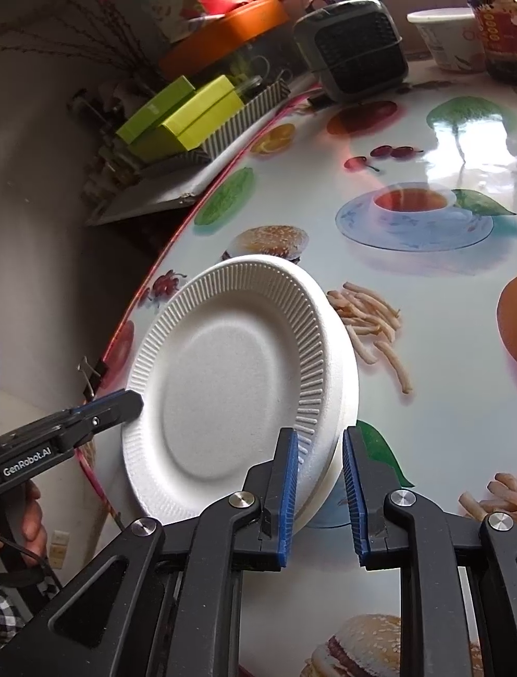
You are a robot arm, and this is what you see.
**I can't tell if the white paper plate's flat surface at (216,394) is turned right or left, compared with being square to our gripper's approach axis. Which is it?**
Left.

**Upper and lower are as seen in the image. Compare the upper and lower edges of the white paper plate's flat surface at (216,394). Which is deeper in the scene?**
Upper.

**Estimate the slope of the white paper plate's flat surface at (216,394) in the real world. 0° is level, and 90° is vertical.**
4 degrees.

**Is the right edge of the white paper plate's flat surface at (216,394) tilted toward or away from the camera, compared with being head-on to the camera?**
Toward.

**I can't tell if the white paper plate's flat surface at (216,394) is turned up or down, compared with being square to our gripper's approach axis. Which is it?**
Up.

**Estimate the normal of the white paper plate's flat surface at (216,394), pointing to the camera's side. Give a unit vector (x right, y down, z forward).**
(-0.60, -0.37, -0.71)

